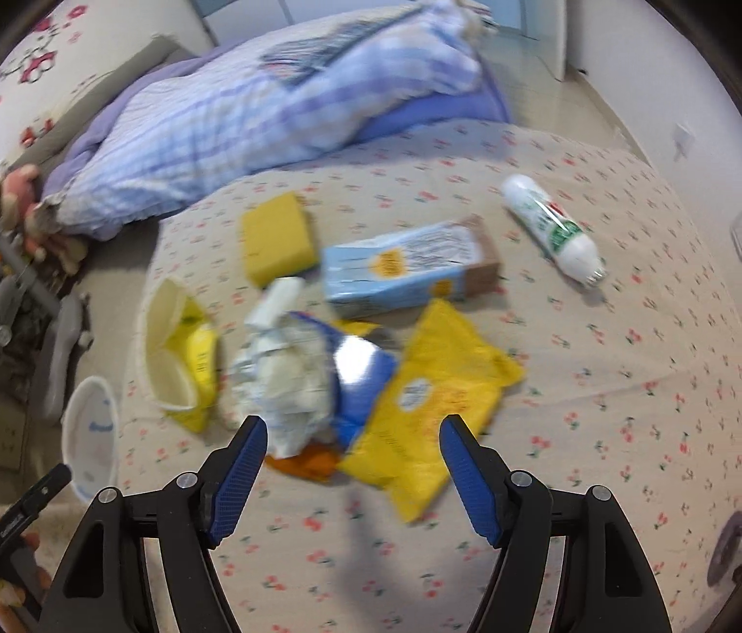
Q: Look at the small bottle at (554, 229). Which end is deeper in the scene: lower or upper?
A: the upper end
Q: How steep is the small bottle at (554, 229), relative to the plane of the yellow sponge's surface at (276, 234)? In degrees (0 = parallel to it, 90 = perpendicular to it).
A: 1 deg
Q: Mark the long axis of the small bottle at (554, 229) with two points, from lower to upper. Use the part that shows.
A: (597, 285) and (506, 179)
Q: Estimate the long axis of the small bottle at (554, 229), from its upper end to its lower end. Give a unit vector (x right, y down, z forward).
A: [0.41, 0.80, -0.43]
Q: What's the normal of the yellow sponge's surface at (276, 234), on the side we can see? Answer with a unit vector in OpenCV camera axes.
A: [-0.16, -0.42, -0.90]
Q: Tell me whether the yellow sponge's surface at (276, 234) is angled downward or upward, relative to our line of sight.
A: up
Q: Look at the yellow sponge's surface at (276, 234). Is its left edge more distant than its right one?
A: yes
